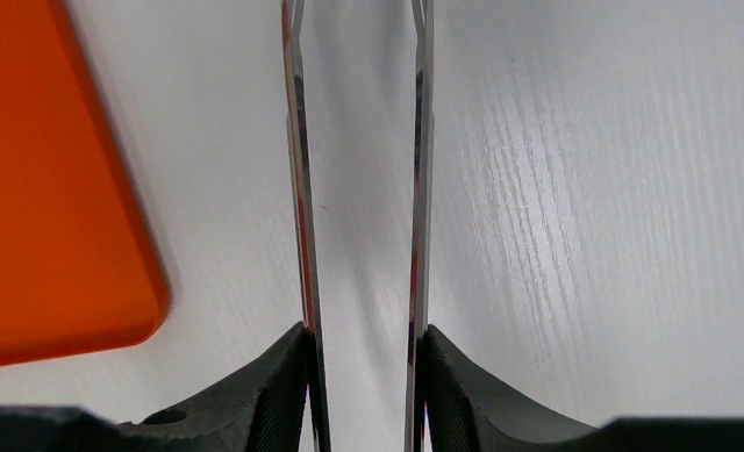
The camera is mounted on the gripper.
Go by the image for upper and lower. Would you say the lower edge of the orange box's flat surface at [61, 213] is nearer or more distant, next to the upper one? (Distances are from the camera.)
more distant
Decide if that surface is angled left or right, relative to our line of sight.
left
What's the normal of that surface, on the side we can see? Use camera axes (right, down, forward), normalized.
(-0.07, 0.23, -0.97)
